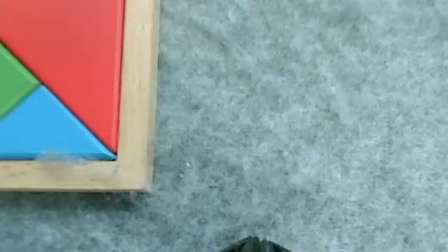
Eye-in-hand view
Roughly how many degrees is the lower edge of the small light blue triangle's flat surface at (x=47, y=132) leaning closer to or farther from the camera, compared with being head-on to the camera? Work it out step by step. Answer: Normal (right, down, forward): x=-0.06, y=-0.24, z=-0.97
Result: 13° closer
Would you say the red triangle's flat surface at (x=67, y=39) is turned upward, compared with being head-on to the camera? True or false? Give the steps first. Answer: Normal (right, down, forward): x=-0.04, y=-0.26, z=-0.96
Result: true
